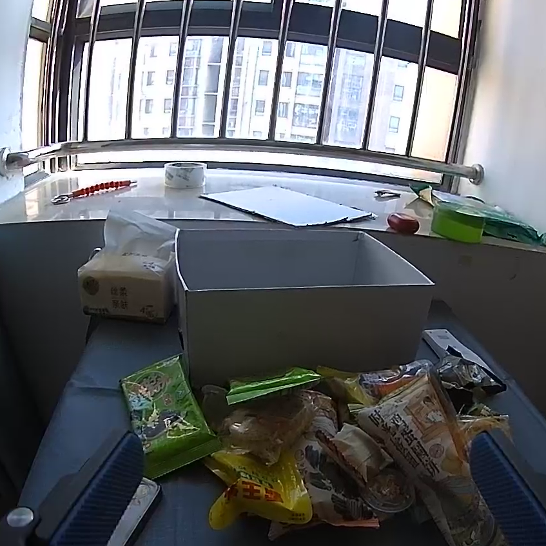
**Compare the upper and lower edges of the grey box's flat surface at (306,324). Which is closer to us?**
upper

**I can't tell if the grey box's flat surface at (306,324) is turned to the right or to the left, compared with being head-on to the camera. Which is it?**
right

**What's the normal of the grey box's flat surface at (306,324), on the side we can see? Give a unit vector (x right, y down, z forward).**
[0.22, 0.39, -0.89]

